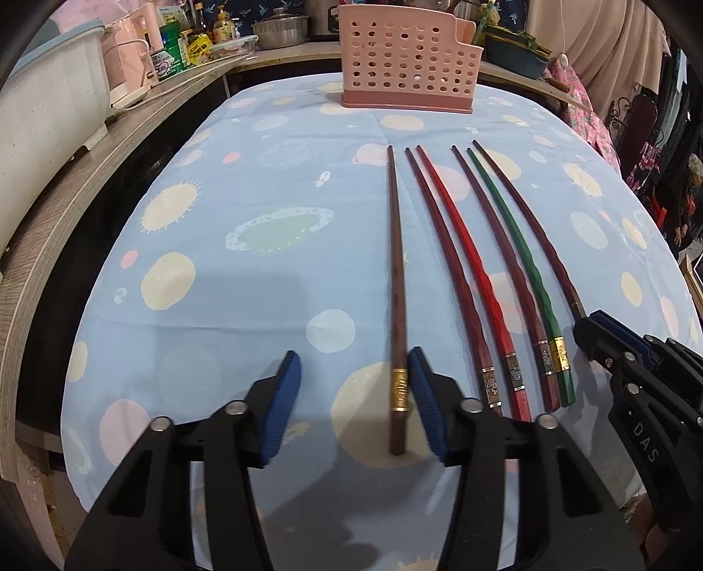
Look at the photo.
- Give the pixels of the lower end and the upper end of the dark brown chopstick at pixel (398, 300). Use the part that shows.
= (396, 455) and (389, 146)
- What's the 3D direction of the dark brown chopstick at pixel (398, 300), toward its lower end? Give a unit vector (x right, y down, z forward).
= x=-0.07, y=0.84, z=-0.53
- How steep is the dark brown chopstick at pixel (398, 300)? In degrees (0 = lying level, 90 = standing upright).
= 0 deg
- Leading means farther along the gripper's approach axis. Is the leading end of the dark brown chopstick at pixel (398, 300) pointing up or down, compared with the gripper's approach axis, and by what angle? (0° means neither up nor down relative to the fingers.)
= up by 42 deg
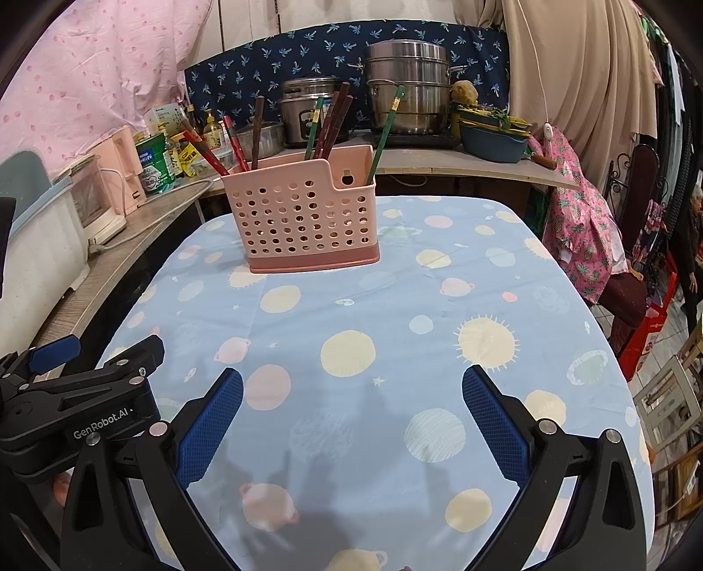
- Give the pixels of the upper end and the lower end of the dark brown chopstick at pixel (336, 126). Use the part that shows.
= (350, 94) and (323, 158)
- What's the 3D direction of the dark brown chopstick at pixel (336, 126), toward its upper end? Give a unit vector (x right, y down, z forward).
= x=0.37, y=-0.63, z=-0.68
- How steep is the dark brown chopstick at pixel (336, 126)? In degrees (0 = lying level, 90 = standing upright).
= 62 deg
